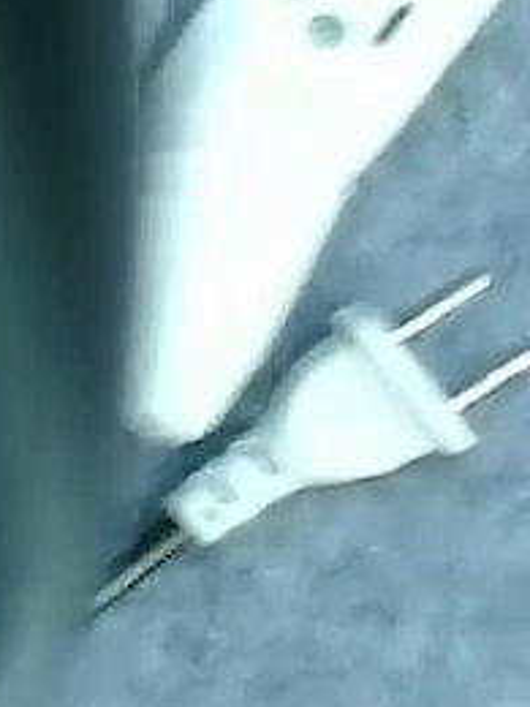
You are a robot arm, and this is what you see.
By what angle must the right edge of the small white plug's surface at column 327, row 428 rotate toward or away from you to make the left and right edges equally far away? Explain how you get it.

Normal (right, down, forward): (0.11, 0.22, -0.97)
Result: Turn it 9 deg toward me.

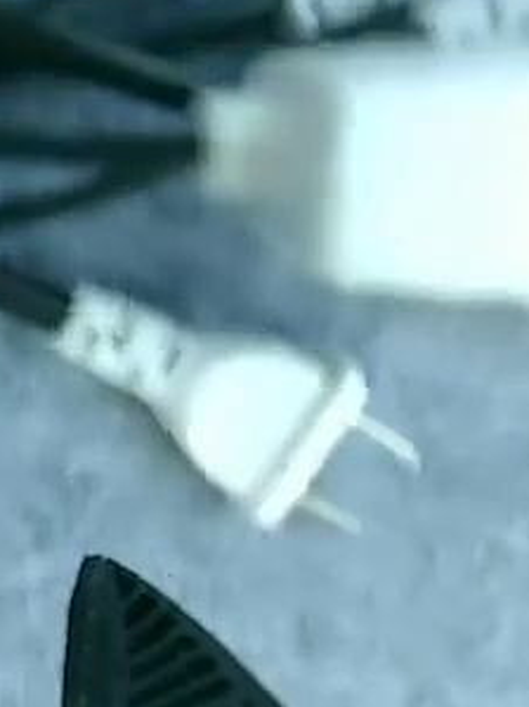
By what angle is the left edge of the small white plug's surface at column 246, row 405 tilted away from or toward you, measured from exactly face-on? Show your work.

Normal (right, down, forward): (0.29, 0.26, -0.92)
Result: 17 deg toward.

